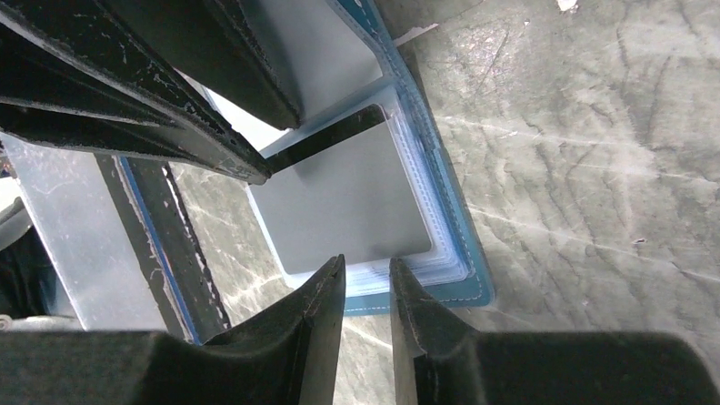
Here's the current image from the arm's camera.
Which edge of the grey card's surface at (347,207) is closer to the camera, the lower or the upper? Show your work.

Normal (right, down, forward): x=-0.59, y=0.30, z=-0.75
Result: upper

